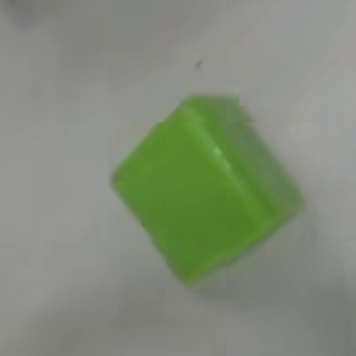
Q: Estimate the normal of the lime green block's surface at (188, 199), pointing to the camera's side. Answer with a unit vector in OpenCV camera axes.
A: (-0.52, 0.17, -0.84)
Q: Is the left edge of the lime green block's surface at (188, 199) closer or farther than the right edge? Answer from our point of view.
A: Farther
